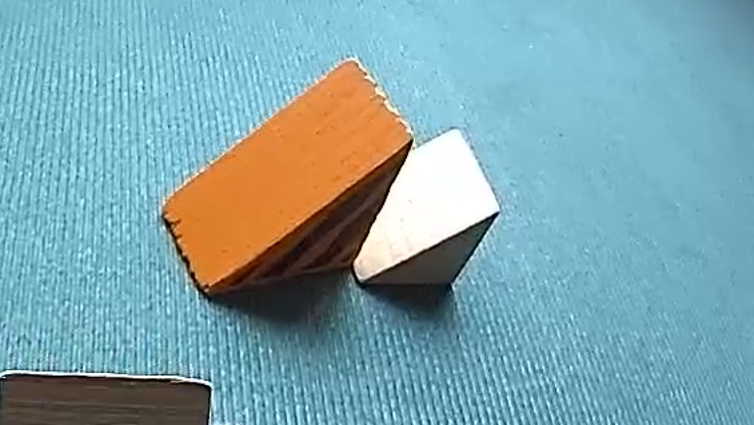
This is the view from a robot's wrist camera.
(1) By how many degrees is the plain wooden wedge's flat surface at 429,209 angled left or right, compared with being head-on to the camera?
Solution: left by 20 deg
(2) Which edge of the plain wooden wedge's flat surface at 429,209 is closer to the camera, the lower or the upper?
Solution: lower
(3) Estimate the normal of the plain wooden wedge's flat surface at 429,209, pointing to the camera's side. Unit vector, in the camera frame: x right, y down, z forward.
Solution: (-0.35, -0.51, -0.79)
